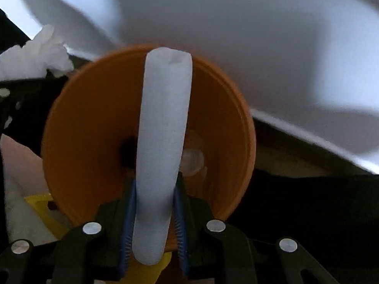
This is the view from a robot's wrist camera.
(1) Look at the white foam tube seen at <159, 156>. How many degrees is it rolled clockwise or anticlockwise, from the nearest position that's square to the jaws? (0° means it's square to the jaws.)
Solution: 6° clockwise
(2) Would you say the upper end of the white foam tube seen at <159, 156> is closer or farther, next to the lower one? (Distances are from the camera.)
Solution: closer
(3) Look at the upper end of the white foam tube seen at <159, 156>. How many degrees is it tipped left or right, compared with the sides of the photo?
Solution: 8° right
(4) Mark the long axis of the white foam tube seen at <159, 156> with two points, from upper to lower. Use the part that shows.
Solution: <172, 48> and <144, 264>
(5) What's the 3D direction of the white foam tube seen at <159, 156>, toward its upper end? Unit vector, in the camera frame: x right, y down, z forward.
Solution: [0.16, -0.91, -0.39]
